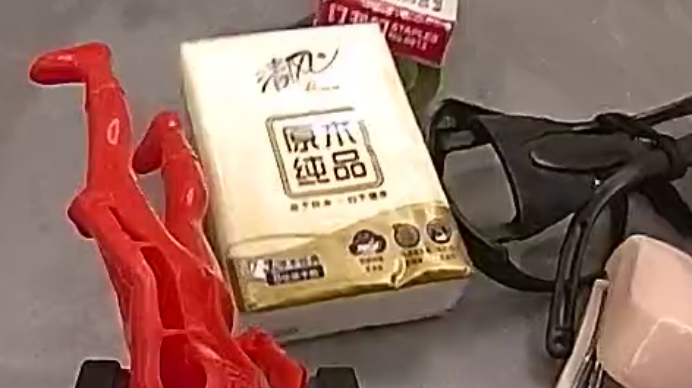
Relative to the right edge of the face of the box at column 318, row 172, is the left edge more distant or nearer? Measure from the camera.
Nearer

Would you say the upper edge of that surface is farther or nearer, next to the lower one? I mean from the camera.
Farther

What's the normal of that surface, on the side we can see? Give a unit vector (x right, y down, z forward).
[0.20, -0.52, -0.83]

